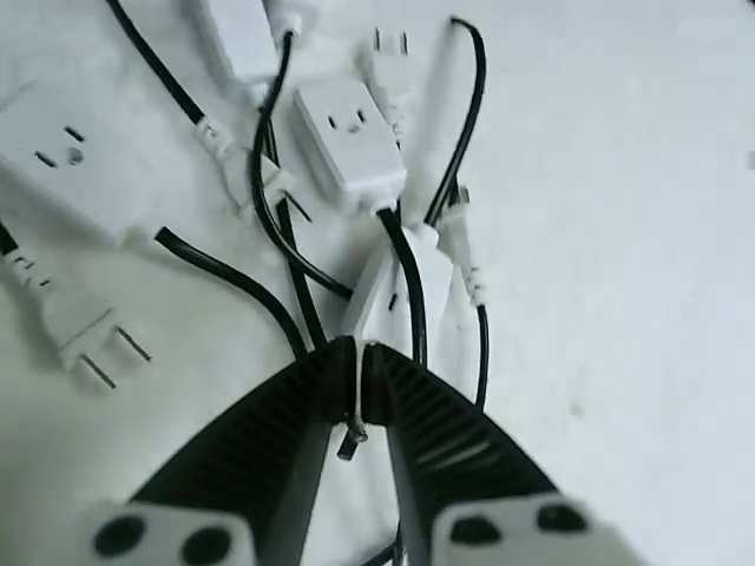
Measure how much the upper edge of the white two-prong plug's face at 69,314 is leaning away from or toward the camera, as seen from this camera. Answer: away from the camera by 14 degrees
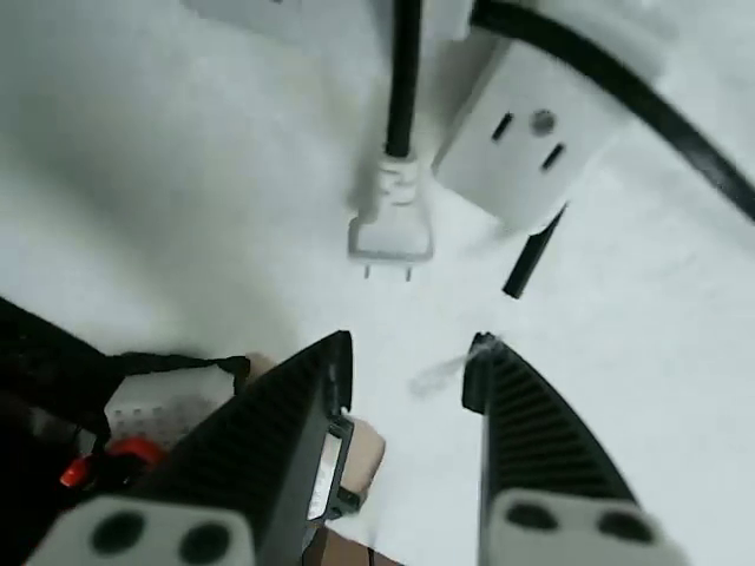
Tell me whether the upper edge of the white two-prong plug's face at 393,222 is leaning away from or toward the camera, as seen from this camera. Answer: toward the camera
